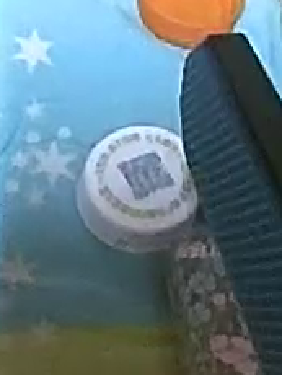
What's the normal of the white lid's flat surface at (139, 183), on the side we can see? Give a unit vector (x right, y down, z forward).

x=0.13, y=-0.44, z=-0.89

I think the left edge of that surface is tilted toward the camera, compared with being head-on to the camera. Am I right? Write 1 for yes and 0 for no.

1

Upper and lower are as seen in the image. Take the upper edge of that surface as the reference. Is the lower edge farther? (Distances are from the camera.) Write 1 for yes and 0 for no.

0

